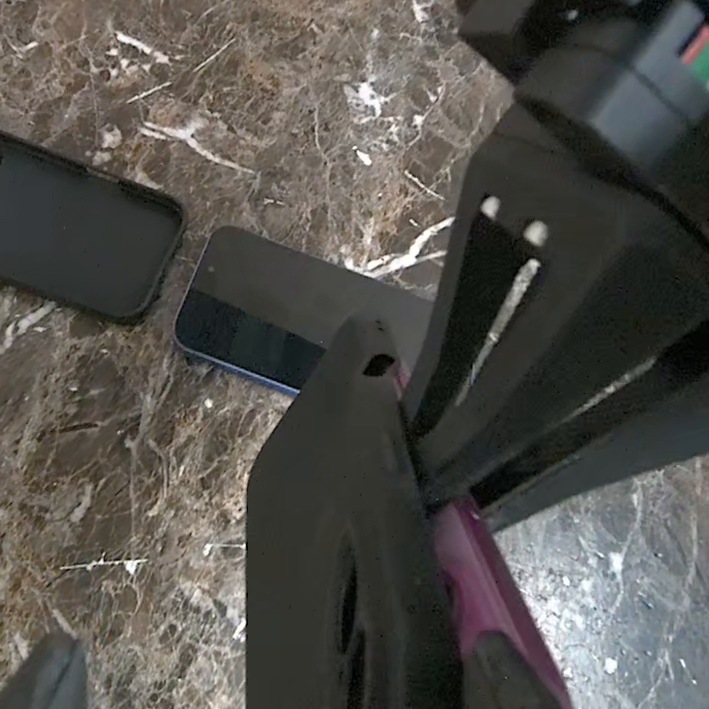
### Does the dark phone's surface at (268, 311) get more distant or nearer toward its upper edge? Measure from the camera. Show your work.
Normal (right, down, forward): (0.27, -0.39, -0.88)
Result: more distant

